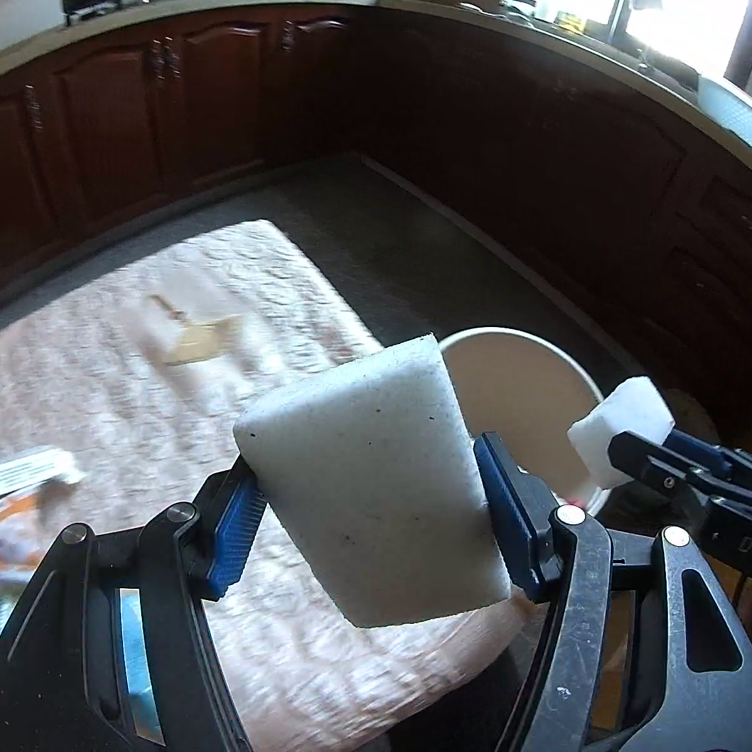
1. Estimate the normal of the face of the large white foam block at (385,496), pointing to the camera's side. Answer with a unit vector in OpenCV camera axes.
[-0.12, 0.27, -0.96]
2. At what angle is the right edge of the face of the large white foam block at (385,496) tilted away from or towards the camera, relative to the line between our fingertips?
Towards the camera by 8 degrees.
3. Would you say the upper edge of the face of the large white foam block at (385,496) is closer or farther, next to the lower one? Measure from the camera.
Closer.
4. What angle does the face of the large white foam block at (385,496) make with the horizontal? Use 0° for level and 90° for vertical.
51 degrees.
